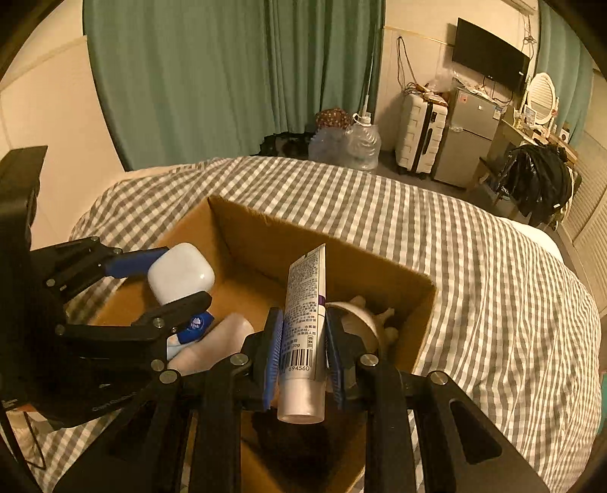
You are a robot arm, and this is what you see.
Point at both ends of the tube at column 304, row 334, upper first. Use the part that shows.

column 308, row 243 and column 300, row 424

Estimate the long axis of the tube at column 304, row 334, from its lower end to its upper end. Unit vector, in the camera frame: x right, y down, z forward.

(0.04, -0.60, 0.80)

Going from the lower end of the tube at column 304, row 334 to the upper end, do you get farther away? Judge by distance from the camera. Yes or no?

yes

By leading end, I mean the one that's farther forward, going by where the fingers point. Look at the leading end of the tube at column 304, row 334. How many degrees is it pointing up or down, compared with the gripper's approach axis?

24° up

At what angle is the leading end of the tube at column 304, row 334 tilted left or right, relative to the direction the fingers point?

3° right

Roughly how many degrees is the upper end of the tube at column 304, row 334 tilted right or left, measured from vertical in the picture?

3° right

